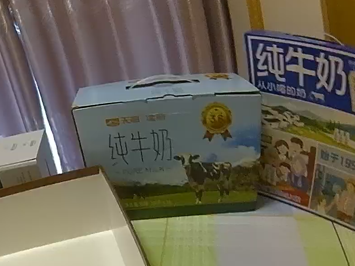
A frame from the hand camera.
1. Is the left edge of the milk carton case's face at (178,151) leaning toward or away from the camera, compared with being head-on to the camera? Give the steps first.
Normal (right, down, forward): x=0.15, y=0.37, z=-0.92
Result: Toward.
